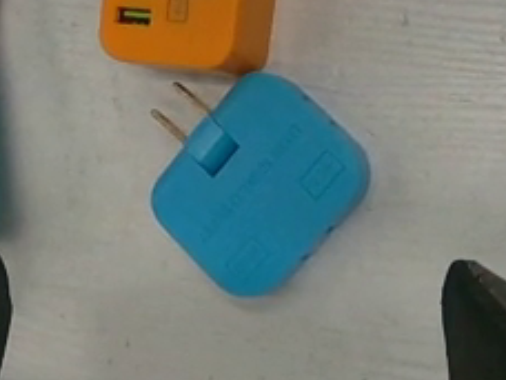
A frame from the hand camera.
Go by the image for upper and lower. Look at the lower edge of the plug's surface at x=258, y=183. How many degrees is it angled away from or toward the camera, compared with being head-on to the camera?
0°.
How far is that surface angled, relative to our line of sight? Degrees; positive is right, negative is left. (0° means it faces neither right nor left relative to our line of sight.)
-21
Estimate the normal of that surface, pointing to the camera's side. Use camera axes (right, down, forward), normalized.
[-0.37, 0.01, -0.93]
